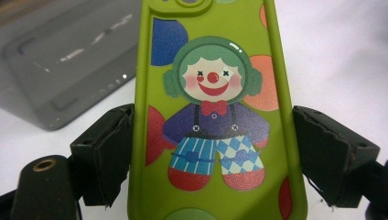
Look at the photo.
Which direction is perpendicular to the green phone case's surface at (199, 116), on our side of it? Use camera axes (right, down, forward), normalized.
x=0.01, y=-0.28, z=-0.96

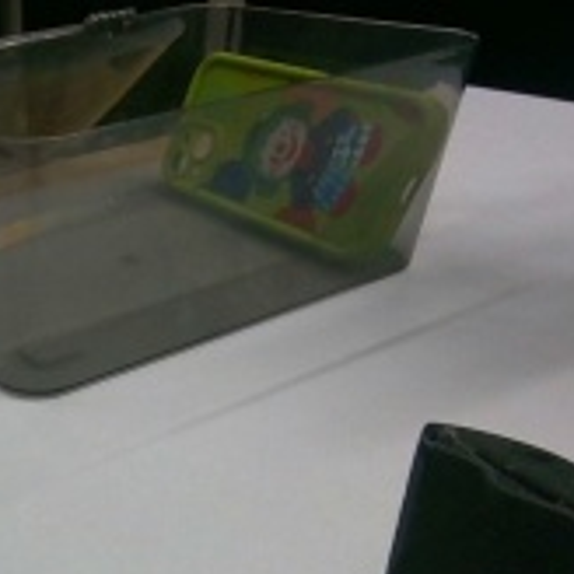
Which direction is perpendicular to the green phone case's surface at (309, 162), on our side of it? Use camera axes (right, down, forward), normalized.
x=0.73, y=0.37, z=-0.58

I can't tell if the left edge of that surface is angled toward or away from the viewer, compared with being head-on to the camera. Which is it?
toward the viewer

